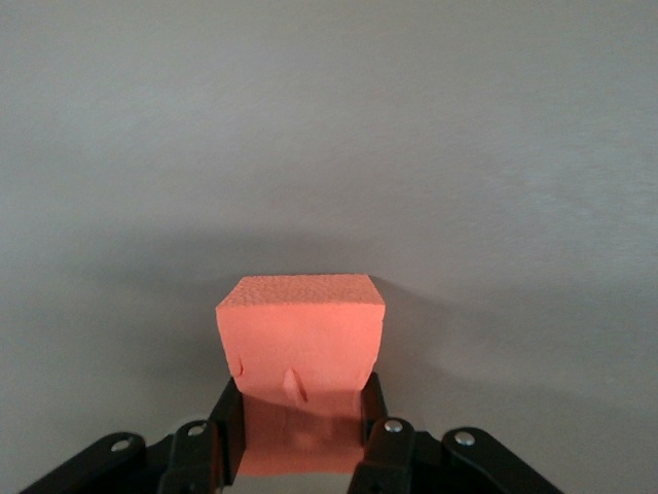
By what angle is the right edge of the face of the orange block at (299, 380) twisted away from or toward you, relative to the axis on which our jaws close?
0°

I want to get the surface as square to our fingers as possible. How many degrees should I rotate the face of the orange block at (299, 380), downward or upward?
Turn it up by 2°

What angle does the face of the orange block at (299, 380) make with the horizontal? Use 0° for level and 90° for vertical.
11°

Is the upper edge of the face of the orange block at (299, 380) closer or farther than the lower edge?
Closer

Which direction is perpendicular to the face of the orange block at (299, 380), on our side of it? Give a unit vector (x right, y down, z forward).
x=0.01, y=0.15, z=-0.99

